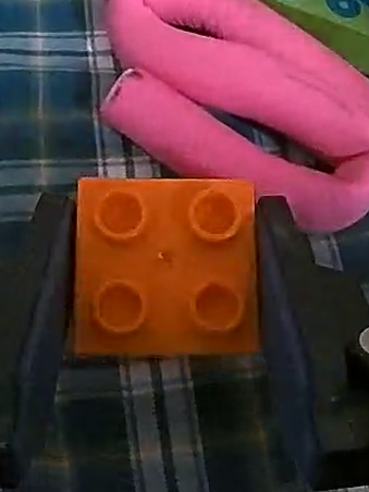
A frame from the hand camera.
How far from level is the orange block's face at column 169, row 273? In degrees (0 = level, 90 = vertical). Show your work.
Normal (right, down, forward): [0.06, -0.04, -1.00]
Up: [0.15, -0.37, -0.92]
Result: 20°

